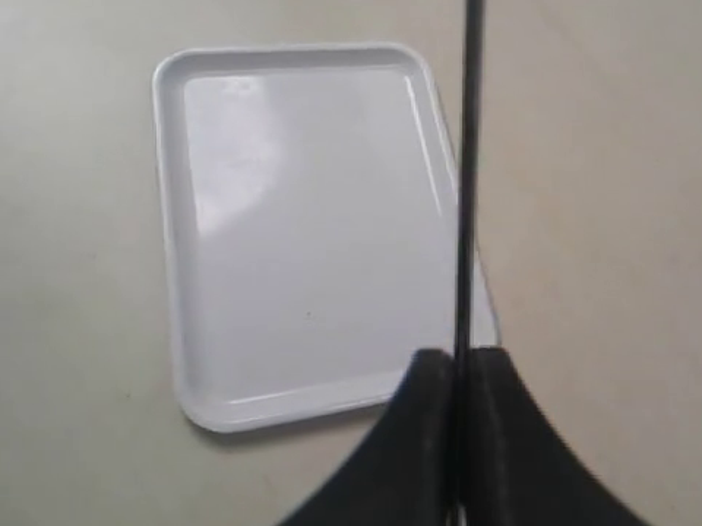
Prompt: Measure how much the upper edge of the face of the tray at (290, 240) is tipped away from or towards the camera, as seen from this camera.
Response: Away by 24 degrees.

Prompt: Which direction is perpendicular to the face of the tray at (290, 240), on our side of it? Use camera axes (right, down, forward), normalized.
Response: [0.09, -0.37, -0.92]

